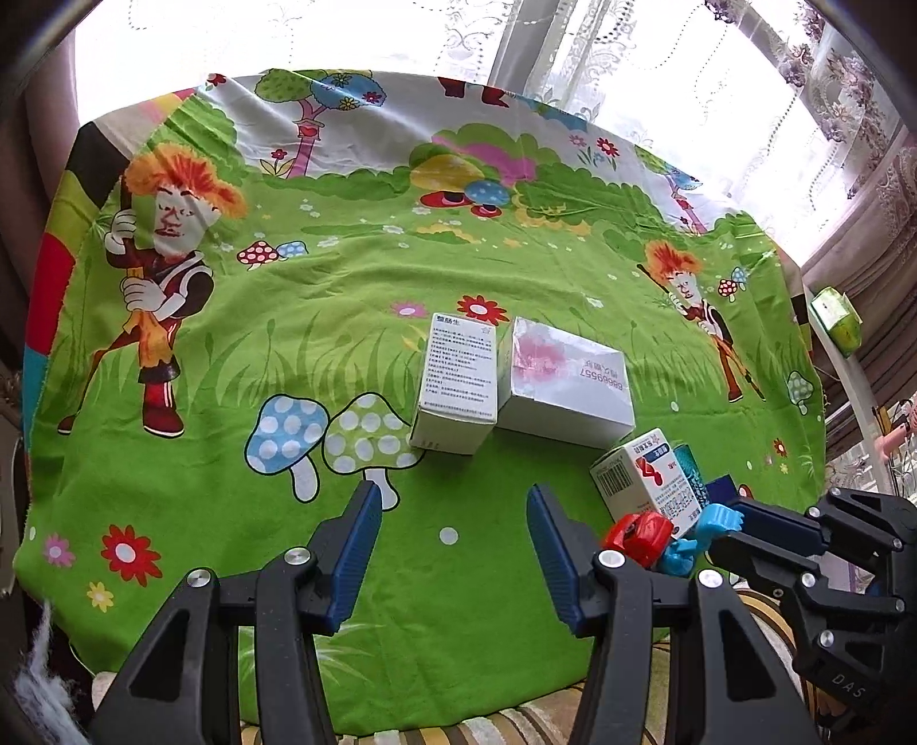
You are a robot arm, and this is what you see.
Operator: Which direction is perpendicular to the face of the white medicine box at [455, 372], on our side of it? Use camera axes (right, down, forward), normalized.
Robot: x=0.25, y=-0.56, z=-0.79
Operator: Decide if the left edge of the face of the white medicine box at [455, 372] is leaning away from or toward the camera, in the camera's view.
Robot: Toward.
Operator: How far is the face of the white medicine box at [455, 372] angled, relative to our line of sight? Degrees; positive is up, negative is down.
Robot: 36
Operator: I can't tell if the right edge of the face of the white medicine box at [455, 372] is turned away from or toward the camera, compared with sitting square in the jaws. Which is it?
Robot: Away.
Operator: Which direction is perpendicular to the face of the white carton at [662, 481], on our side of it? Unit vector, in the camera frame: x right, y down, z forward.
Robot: x=0.24, y=-0.58, z=-0.78
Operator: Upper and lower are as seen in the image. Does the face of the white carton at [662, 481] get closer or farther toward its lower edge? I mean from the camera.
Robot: Closer.
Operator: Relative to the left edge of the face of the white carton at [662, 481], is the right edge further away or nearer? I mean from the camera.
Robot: Further away.
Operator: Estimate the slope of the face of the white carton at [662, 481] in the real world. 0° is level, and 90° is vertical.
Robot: 1°.
